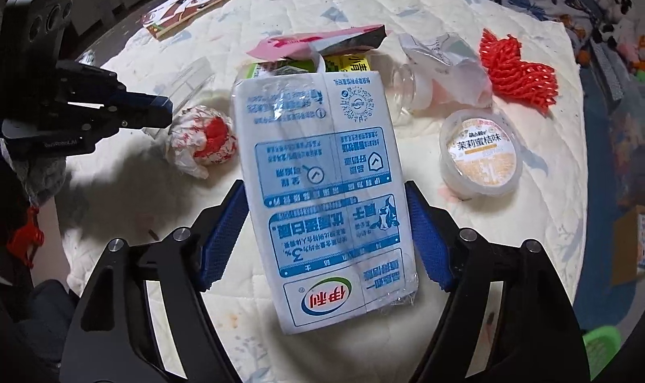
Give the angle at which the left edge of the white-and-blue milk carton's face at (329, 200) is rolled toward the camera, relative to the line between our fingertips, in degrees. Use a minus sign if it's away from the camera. 17
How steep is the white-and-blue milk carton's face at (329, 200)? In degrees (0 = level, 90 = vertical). 33 degrees
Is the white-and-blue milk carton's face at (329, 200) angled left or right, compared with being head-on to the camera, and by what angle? right by 18 degrees
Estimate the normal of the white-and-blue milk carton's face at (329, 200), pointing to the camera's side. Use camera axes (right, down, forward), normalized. (0.28, 0.01, -0.96)
